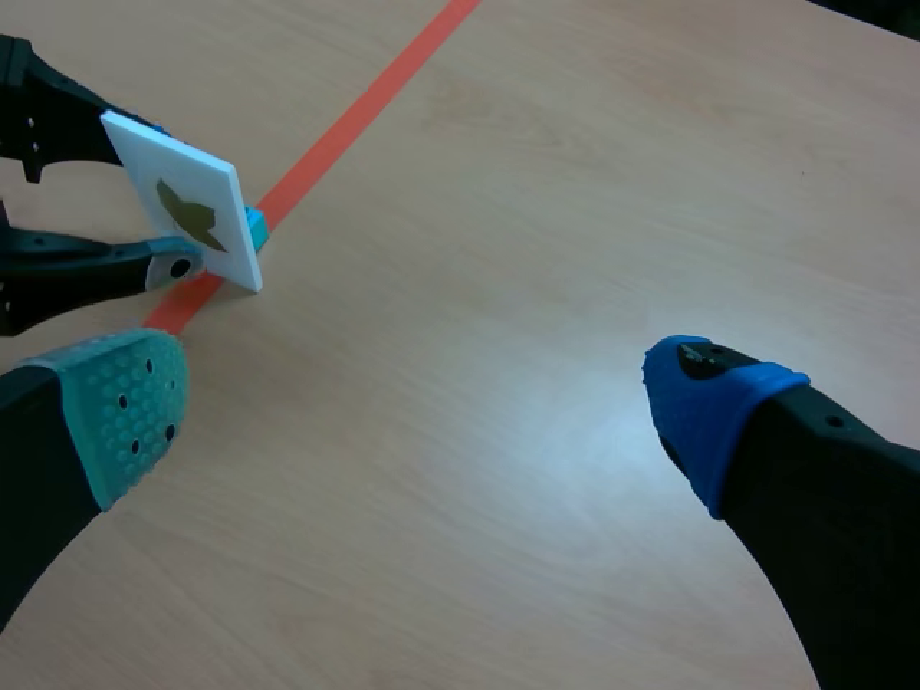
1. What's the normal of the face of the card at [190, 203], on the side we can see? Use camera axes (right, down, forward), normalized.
(-0.34, 0.80, -0.49)
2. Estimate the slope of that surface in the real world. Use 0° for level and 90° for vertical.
87°
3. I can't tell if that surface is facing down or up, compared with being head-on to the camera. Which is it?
Down
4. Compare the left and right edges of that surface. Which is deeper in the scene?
The left edge
